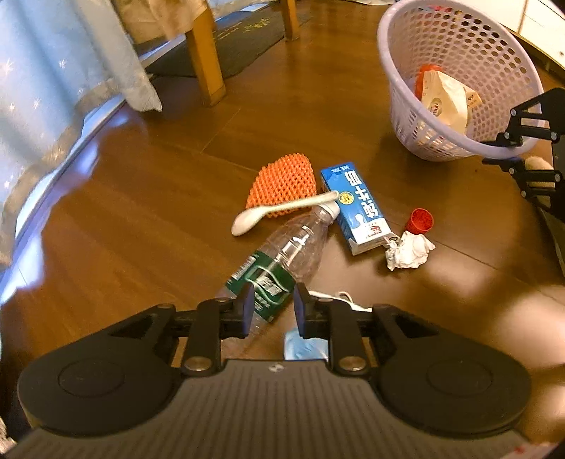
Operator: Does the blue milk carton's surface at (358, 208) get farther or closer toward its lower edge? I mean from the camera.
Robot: closer
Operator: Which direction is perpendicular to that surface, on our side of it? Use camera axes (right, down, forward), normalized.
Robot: [-0.08, -0.45, -0.89]
